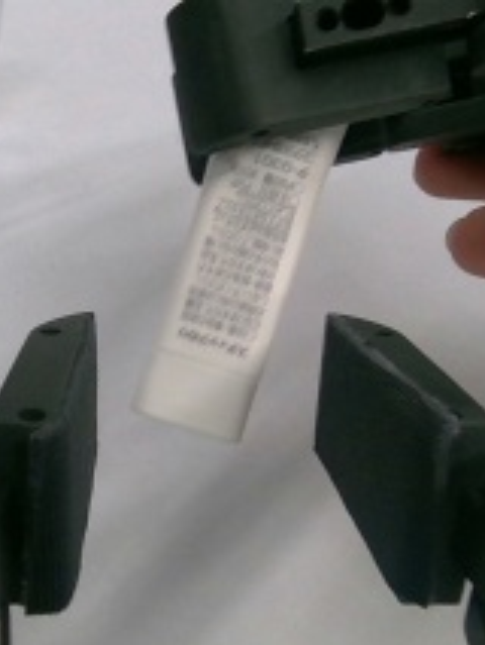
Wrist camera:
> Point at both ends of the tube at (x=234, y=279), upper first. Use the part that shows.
(x=283, y=120) and (x=188, y=428)
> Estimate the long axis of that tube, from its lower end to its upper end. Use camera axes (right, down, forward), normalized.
(0.29, -0.96, 0.01)
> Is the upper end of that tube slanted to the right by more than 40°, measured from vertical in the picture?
no
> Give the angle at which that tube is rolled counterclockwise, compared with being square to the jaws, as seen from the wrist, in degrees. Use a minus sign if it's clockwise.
-17
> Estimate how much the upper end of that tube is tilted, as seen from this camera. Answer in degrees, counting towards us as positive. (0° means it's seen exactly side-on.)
-4
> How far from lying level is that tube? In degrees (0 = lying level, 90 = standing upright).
44°
